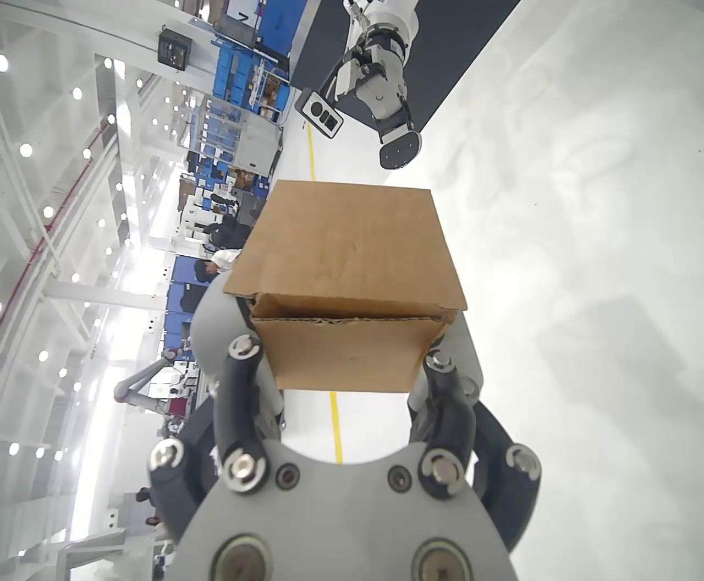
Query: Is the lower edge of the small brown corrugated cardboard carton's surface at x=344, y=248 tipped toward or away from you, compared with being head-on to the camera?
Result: Toward me
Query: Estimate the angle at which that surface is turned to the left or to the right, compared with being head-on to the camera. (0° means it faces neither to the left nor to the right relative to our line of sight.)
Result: 3 degrees to the right
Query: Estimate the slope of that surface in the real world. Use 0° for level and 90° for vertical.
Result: 65 degrees
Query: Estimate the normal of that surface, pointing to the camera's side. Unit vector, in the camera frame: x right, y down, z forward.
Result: x=0.06, y=-0.64, z=-0.77
